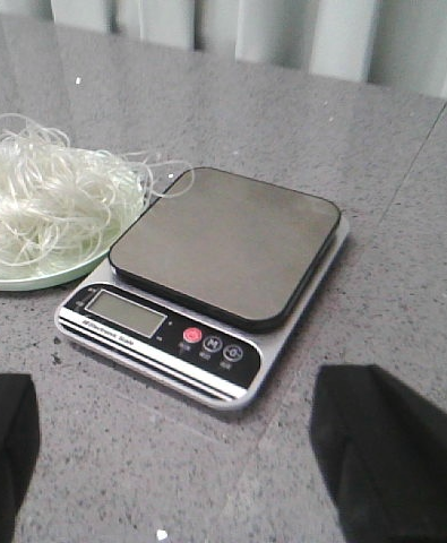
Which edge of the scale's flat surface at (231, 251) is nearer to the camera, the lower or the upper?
the lower edge
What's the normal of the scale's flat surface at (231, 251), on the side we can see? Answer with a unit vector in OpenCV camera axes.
[0.02, -0.71, -0.70]
